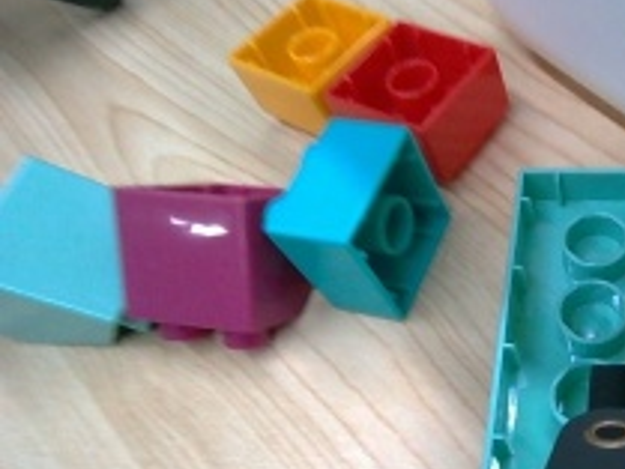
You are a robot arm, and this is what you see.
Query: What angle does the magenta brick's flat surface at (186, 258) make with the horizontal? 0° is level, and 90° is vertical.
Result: 43 degrees
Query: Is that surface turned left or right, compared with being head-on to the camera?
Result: Left
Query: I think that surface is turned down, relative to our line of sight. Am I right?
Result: Yes
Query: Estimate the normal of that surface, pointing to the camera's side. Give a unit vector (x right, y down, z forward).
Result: [-0.54, 0.12, -0.84]
